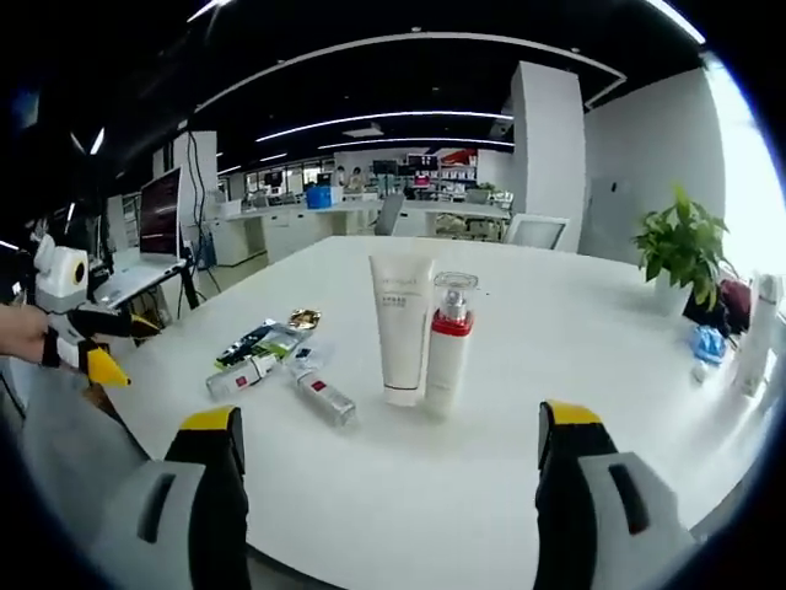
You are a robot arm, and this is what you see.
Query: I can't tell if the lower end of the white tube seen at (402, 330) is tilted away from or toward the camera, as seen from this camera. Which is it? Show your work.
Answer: Ends: lower (401, 405); upper (402, 255)
Axis, upper to lower (right, down, forward): (0.01, 0.94, 0.34)
Result: Away.
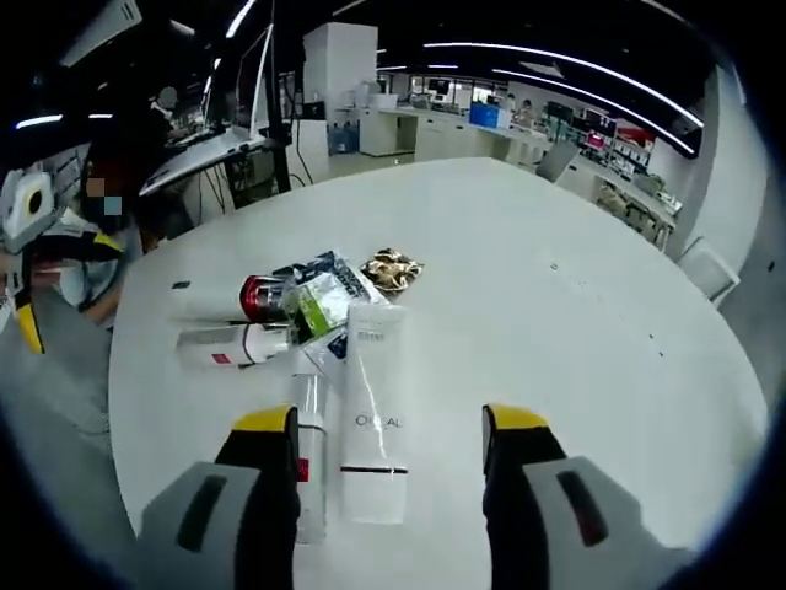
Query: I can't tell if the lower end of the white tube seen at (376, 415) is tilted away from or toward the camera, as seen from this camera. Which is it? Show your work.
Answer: Ends: lower (374, 524); upper (379, 304)
Axis, upper to lower (right, down, forward): (0.02, 0.59, -0.81)
Result: Toward.
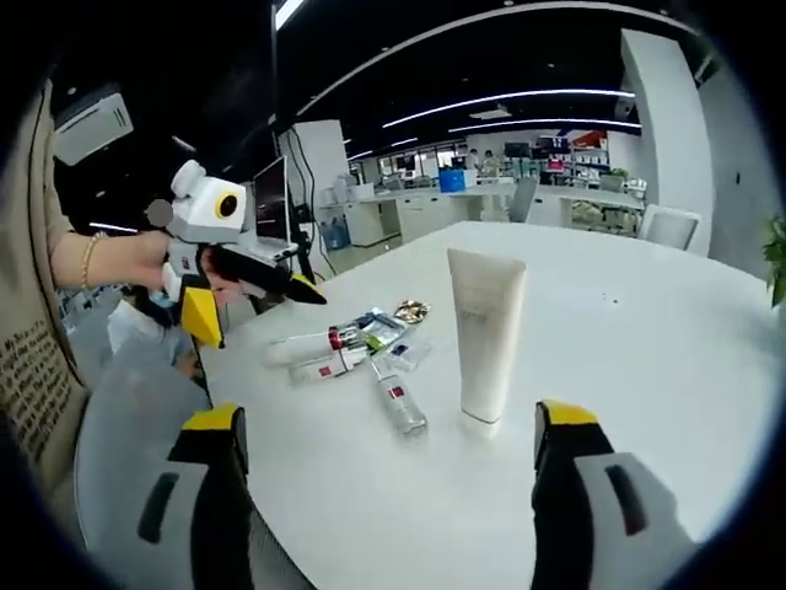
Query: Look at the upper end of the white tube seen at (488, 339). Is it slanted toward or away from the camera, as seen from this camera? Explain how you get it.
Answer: Ends: upper (485, 245); lower (481, 433)
Axis, lower to upper (right, down, forward): (-0.15, -0.93, -0.33)
Result: Toward.
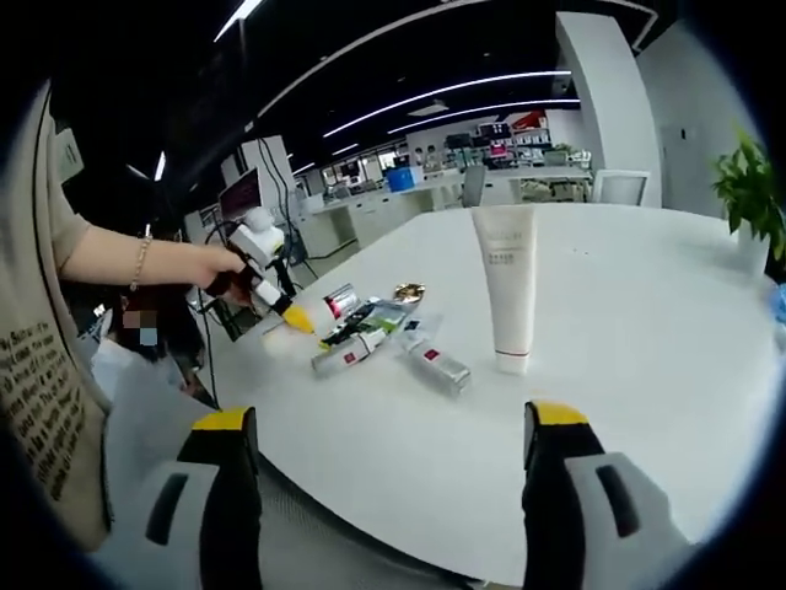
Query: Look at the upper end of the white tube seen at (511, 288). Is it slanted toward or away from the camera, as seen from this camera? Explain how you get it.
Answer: Ends: upper (500, 204); lower (513, 373)
Axis, lower to upper (right, down, forward): (-0.25, -0.90, -0.35)
Result: Toward.
